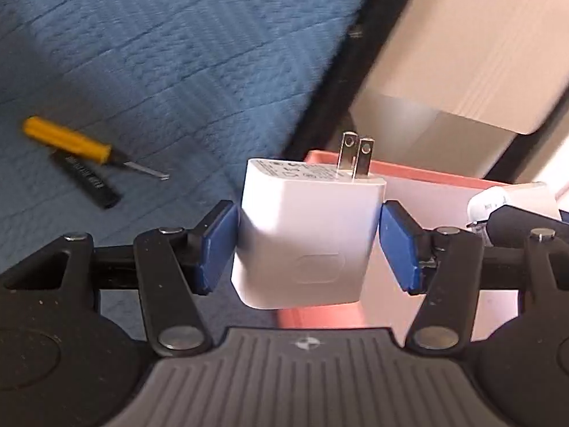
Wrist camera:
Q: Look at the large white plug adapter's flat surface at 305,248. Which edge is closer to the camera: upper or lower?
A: upper
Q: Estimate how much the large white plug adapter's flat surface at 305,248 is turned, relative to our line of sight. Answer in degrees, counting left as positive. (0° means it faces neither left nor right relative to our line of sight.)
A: -11
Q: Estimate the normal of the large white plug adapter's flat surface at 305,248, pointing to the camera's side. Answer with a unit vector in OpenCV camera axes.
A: [0.13, 0.37, -0.92]
